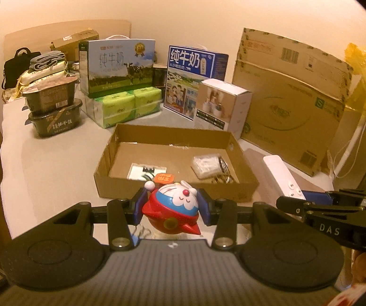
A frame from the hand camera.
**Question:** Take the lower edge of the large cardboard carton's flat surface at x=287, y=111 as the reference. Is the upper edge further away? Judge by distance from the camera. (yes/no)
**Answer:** No

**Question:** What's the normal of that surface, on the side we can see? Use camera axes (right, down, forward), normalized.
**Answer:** (-0.65, 0.37, -0.67)

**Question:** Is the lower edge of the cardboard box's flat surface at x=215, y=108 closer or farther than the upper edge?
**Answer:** Farther

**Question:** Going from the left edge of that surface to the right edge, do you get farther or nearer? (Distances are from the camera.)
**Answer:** Nearer

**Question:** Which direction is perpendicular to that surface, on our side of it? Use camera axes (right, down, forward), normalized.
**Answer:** (-0.68, 0.35, -0.65)

